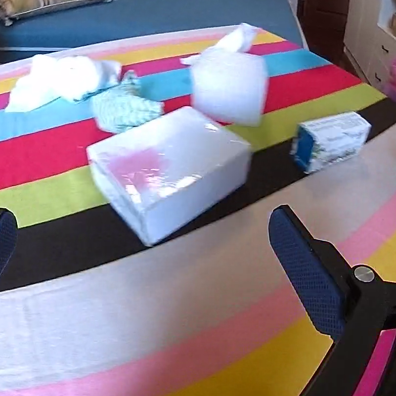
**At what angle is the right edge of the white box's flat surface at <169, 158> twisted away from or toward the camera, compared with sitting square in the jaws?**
5° toward

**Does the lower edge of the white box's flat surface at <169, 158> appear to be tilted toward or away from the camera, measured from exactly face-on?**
toward

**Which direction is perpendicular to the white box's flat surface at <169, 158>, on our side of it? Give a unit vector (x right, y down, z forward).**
x=0.06, y=-0.64, z=-0.76

